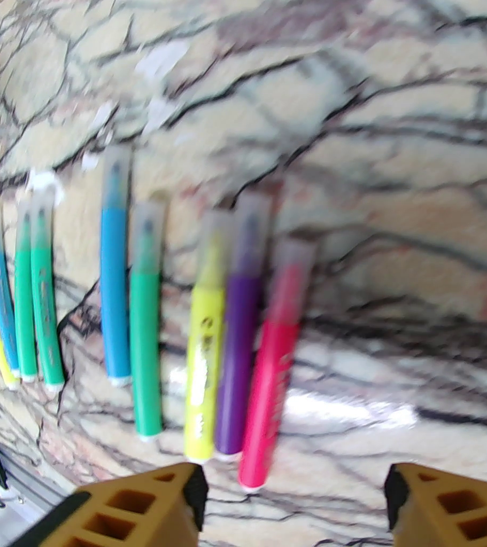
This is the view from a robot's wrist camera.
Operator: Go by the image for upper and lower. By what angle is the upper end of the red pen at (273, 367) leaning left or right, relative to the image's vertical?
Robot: Right by 11 degrees
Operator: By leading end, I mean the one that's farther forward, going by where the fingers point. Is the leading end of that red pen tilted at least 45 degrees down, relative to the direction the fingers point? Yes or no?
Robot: No
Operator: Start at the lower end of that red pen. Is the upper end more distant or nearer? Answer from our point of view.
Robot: Nearer
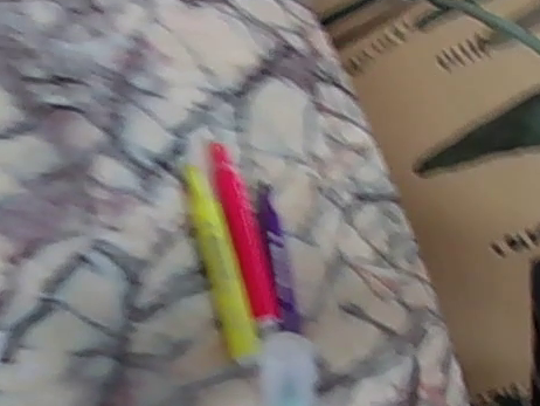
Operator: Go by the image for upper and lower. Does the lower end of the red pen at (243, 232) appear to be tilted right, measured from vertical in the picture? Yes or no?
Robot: Yes
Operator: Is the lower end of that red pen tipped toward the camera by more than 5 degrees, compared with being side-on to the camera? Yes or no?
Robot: Yes
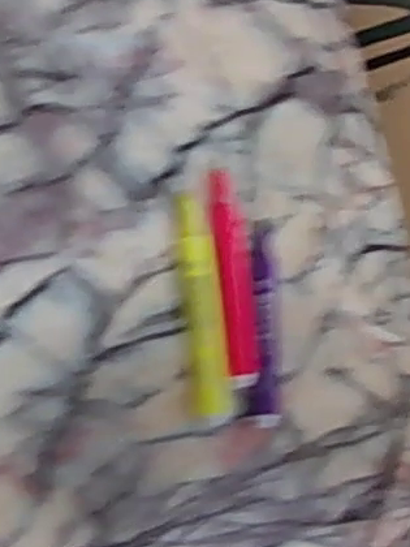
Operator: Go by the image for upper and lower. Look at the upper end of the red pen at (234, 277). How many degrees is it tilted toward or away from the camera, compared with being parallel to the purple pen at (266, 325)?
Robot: Toward the camera by 6 degrees
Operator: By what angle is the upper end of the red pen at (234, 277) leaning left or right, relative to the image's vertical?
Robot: Left by 8 degrees
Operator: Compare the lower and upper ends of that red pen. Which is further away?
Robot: The upper end
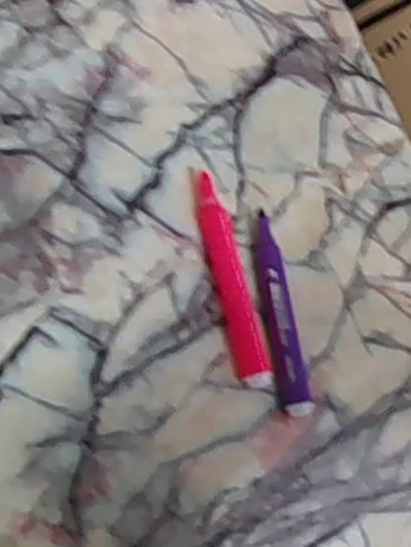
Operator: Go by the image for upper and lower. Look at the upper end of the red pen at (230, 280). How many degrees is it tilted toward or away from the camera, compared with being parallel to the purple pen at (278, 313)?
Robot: Toward the camera by 6 degrees
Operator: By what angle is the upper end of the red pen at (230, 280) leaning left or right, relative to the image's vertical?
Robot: Left by 16 degrees
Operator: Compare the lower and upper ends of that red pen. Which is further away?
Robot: The upper end
